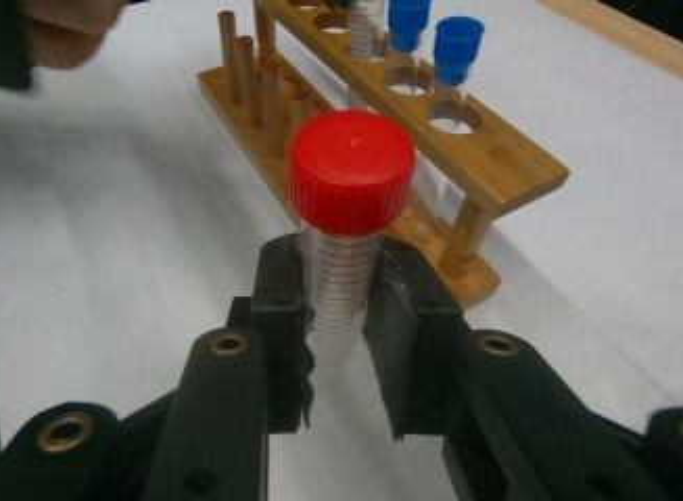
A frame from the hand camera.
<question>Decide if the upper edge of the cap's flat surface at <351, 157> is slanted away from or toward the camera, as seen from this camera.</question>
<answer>away</answer>
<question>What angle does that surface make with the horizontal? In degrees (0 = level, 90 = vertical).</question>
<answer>5°</answer>
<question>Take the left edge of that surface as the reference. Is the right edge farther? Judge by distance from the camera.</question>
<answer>yes</answer>
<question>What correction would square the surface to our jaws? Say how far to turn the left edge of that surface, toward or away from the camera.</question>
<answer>turn it 1° away from the camera</answer>
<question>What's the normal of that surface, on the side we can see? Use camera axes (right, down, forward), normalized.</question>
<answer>(0.12, -0.55, -0.83)</answer>
